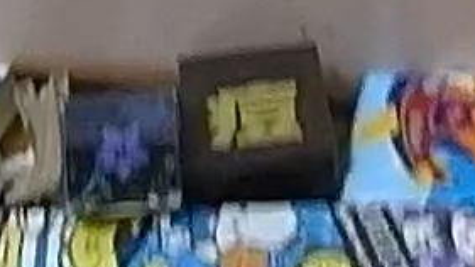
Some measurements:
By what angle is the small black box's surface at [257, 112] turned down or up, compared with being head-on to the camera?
up by 52 degrees

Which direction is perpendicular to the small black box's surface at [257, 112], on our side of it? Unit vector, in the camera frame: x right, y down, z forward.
x=-0.07, y=-0.78, z=-0.63

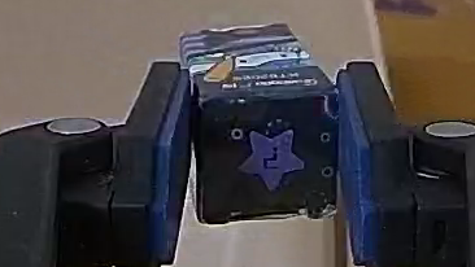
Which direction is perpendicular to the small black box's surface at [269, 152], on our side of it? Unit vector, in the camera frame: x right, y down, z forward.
x=-0.01, y=0.32, z=-0.95

